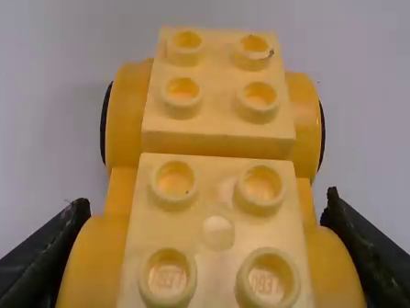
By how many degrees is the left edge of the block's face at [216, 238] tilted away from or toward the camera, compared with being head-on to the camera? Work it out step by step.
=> Normal (right, down, forward): (0.05, -0.51, -0.86)
Result: toward by 4 degrees
